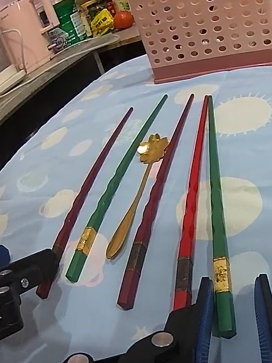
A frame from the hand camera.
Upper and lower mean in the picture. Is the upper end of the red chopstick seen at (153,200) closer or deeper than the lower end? deeper
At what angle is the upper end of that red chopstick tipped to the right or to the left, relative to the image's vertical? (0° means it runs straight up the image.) 18 degrees right
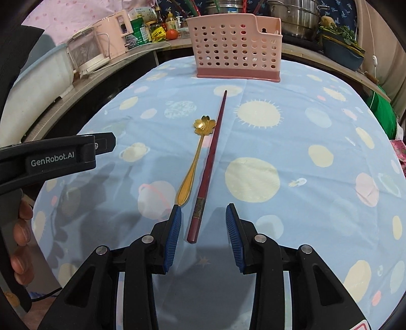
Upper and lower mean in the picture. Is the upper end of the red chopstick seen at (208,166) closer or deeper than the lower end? deeper
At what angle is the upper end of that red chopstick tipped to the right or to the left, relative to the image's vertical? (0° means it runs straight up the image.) 13 degrees right
